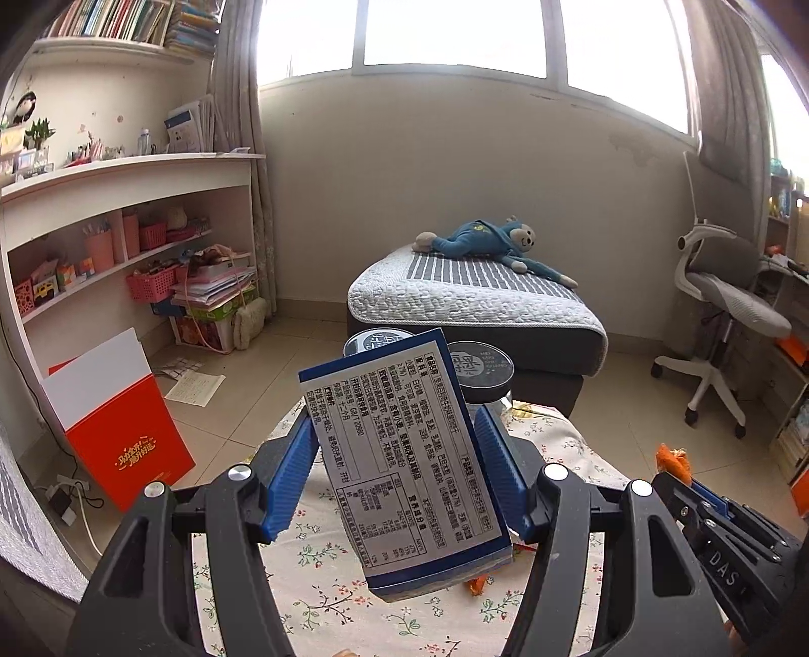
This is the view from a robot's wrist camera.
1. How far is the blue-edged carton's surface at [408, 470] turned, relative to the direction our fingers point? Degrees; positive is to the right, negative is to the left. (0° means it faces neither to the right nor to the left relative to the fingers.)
-2
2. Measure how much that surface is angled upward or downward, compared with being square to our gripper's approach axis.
Upward by 33 degrees.
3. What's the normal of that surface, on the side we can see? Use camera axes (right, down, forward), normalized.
x=0.01, y=-0.32, z=-0.95
